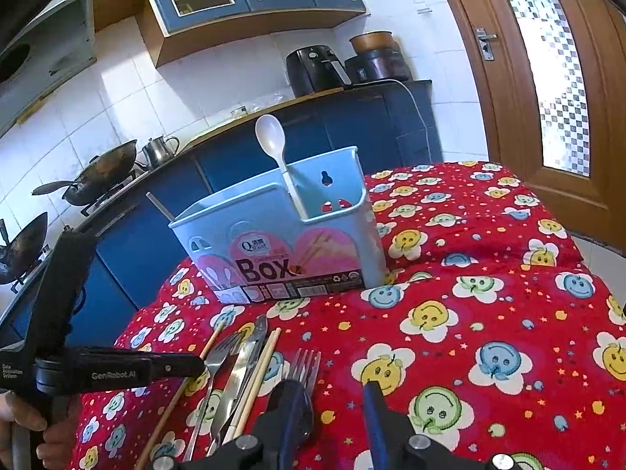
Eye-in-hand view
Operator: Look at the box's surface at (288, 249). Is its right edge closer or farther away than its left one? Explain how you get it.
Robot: Normal (right, down, forward): [-0.20, 0.49, -0.85]
Result: Closer.
